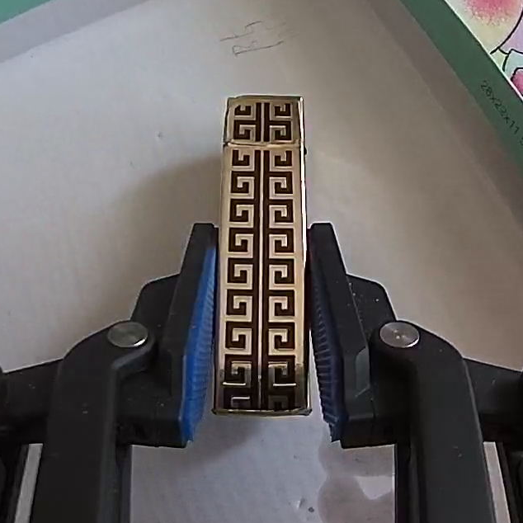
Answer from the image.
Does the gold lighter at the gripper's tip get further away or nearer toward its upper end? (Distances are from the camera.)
further away

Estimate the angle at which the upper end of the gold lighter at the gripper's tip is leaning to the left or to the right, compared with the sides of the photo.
1° right

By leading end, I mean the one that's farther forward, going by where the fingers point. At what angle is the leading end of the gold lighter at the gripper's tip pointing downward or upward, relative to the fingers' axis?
38° up

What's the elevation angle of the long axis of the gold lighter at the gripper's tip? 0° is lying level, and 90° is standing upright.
3°

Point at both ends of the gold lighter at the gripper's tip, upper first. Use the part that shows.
<265, 95> and <261, 416>

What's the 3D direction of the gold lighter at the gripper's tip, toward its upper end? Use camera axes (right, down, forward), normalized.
(0.01, -0.94, 0.34)

